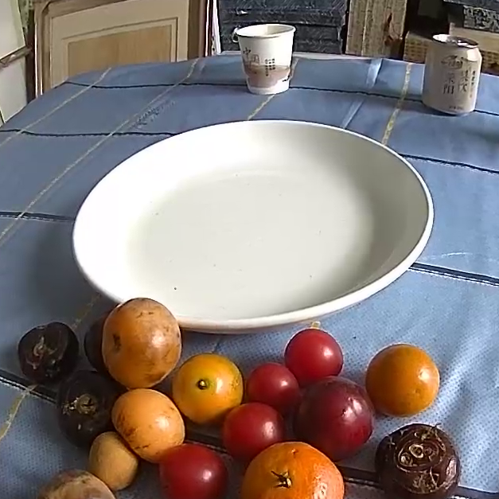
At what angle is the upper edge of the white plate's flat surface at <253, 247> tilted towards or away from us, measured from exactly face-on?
Away from us by 52 degrees
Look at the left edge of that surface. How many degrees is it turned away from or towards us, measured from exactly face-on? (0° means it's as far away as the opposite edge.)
Away from us by 7 degrees
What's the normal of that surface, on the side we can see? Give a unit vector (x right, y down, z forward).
(-0.09, -0.78, -0.62)
